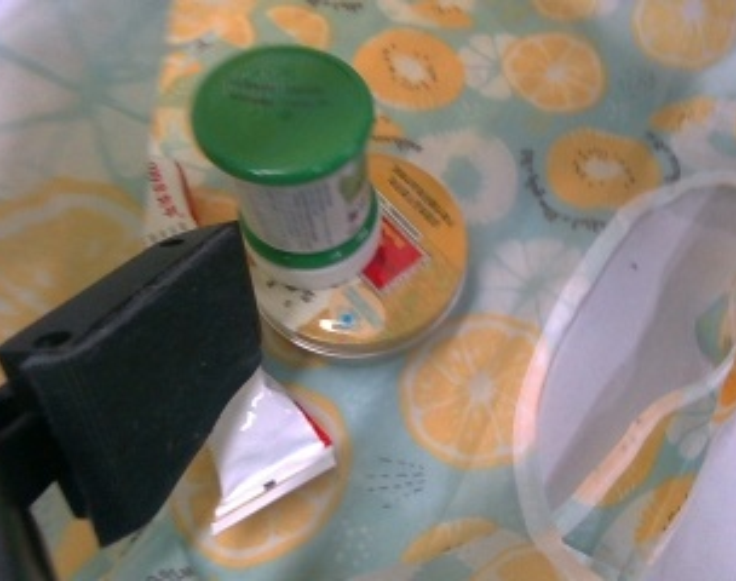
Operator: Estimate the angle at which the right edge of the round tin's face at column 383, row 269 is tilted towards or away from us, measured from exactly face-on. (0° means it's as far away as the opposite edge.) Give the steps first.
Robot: Normal (right, down, forward): (-0.06, -0.40, -0.91)
Result: towards by 2 deg
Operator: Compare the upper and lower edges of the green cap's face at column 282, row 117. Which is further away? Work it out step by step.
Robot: Normal (right, down, forward): (-0.05, -0.41, -0.91)
Result: upper
